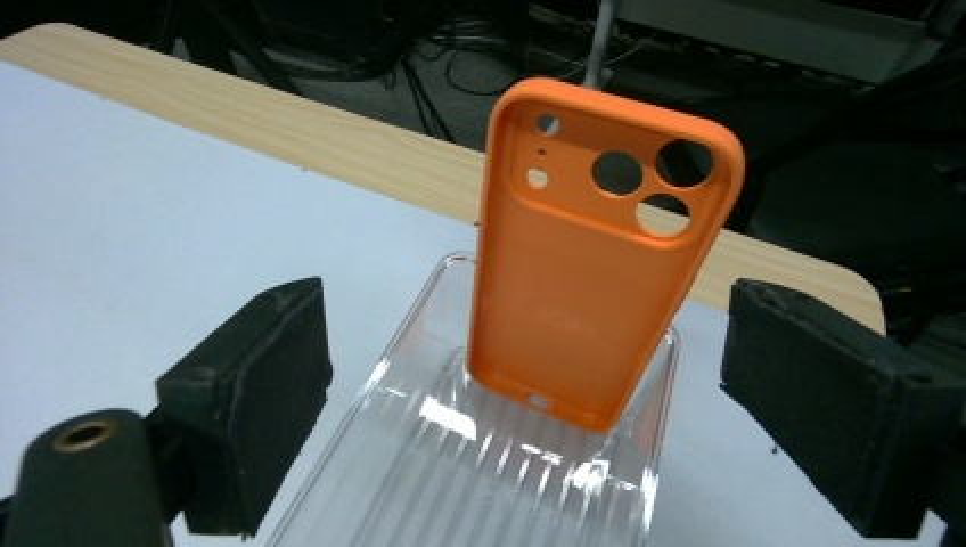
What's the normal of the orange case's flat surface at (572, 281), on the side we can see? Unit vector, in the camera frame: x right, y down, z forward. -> [-0.39, 0.61, -0.69]
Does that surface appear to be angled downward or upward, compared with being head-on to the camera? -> Down
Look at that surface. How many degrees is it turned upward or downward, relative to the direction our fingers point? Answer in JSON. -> {"direction": "down", "degrees": 23}
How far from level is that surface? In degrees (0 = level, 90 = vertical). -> 82 deg
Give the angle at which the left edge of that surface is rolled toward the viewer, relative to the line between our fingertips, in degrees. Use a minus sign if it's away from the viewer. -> -23
